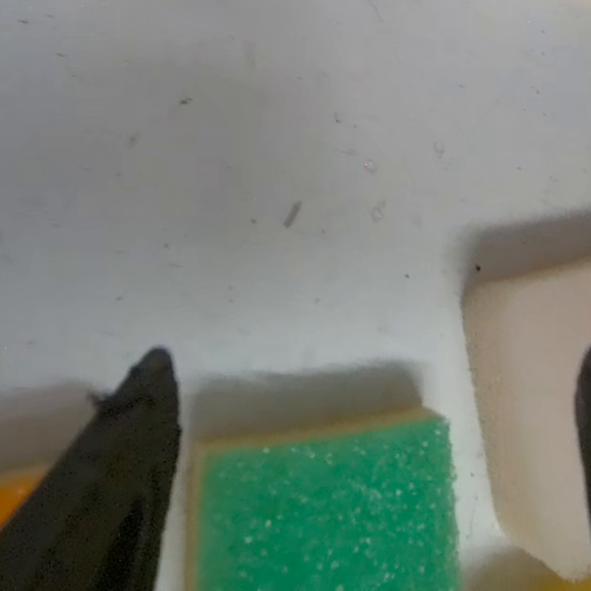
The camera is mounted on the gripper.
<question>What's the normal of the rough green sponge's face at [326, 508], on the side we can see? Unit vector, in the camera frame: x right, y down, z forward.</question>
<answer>[0.30, 0.16, -0.94]</answer>
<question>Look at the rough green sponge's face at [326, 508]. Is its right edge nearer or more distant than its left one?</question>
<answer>More distant</answer>
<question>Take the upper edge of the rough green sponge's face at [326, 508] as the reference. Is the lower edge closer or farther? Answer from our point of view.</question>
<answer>Farther</answer>
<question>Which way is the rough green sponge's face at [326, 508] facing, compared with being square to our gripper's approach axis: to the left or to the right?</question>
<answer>Right</answer>
